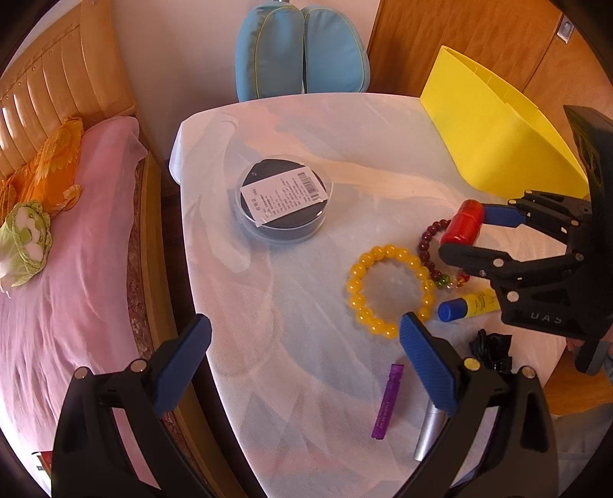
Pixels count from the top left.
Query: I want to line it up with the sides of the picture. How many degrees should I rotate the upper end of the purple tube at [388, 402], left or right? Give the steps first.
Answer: Ends: upper [398, 364]; lower [377, 439]
Result: turn it left by 16 degrees
